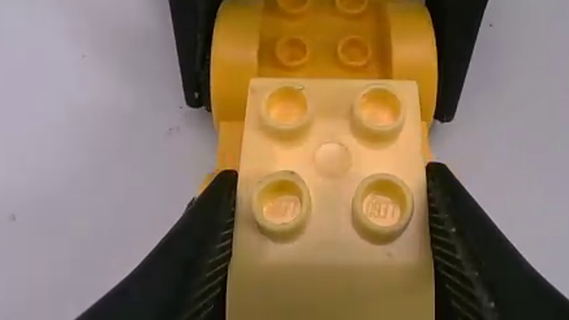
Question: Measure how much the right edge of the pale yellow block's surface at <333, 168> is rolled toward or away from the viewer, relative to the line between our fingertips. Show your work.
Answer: Normal (right, down, forward): [-0.06, -0.29, -0.95]
Line between the fingertips: [1.00, 0.01, -0.09]
Result: 1° away

